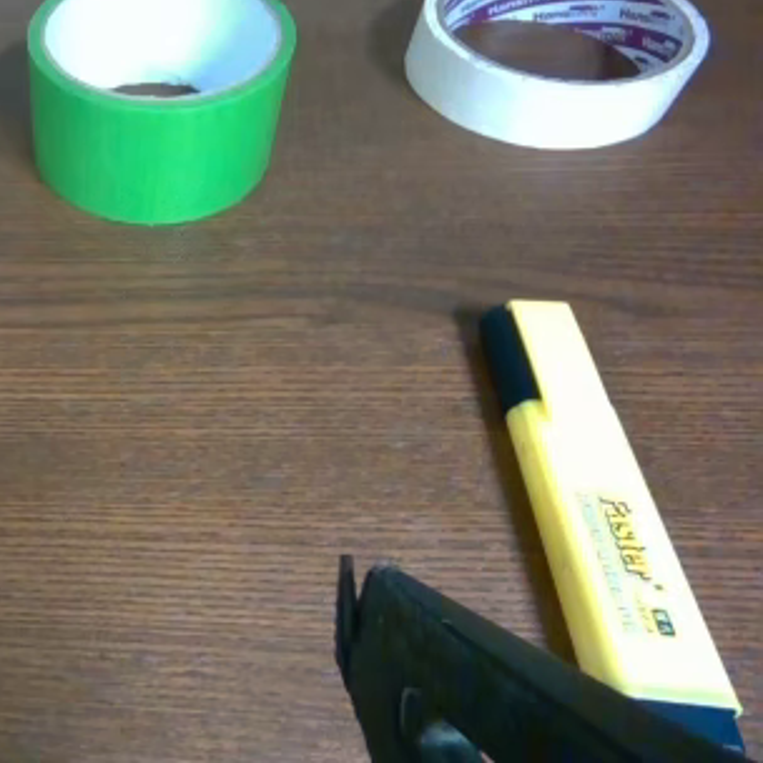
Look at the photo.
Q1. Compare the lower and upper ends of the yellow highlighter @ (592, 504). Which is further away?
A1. the upper end

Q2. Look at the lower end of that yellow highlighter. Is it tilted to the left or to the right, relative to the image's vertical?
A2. to the right

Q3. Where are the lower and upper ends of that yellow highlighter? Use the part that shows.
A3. (685, 750) and (518, 300)

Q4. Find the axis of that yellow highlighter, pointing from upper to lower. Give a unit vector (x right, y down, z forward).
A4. x=0.14, y=0.83, z=-0.54

